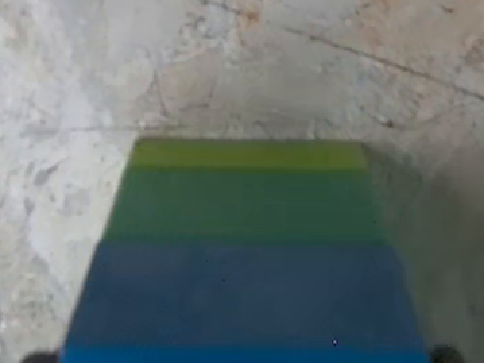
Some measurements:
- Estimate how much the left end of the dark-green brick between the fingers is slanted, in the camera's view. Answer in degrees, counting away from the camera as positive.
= -1
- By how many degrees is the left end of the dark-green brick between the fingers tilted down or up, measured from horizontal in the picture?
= 1° up
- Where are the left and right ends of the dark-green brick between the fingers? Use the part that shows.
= x=105, y=202 and x=383, y=205
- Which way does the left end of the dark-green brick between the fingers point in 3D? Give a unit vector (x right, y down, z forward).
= x=-1.00, y=0.00, z=-0.02
